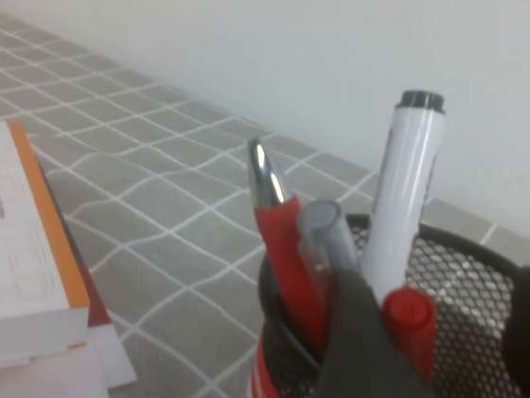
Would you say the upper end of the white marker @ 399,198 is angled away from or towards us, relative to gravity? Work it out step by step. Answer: Ends: upper 424,91; lower 376,302
Axis, lower to upper (right, down, forward): (0.23, -0.97, 0.10)
Up: (0.20, -0.87, -0.46)
Result: away
